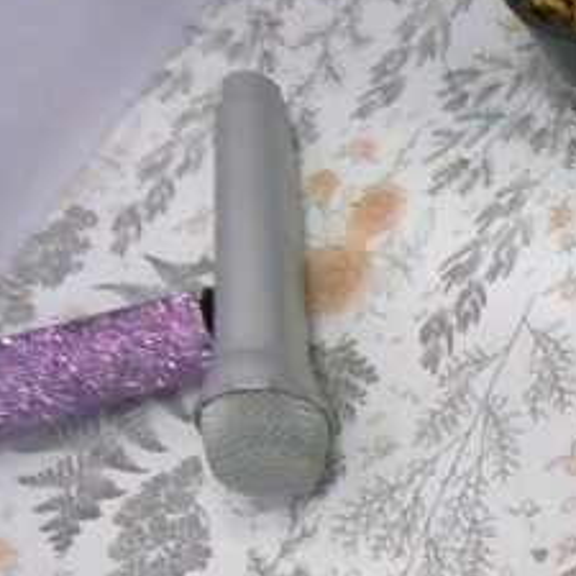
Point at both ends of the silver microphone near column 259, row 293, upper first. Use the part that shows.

column 254, row 74 and column 263, row 497

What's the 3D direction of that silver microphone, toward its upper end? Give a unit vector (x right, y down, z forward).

(0.03, -0.71, 0.70)

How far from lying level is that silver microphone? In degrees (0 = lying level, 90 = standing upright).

5°

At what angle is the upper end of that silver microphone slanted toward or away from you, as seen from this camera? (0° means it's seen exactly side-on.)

46° away

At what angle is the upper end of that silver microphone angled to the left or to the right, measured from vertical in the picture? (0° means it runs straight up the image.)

1° left

